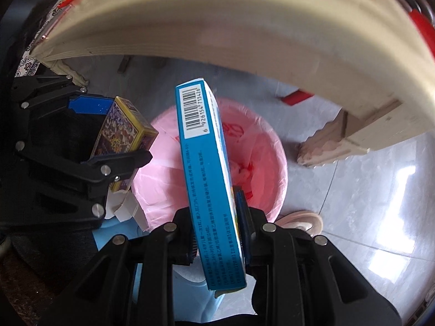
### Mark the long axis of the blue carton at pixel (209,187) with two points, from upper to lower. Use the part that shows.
(192,79) and (230,292)

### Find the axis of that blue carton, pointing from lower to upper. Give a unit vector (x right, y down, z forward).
[-0.18, -0.96, 0.23]

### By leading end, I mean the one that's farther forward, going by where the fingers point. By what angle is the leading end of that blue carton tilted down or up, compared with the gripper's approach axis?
59 degrees up

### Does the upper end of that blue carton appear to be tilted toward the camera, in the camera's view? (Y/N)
N

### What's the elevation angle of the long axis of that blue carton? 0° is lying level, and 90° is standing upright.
4 degrees

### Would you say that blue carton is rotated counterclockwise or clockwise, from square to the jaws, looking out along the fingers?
Counterclockwise

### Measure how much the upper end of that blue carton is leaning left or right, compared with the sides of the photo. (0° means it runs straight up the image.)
10 degrees left

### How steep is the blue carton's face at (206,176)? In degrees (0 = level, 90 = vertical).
7 degrees

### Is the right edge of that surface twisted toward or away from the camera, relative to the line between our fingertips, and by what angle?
4 degrees toward

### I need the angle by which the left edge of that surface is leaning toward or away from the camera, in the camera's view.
8 degrees away

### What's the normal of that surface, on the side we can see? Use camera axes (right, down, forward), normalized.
[-0.09, -0.21, -0.97]

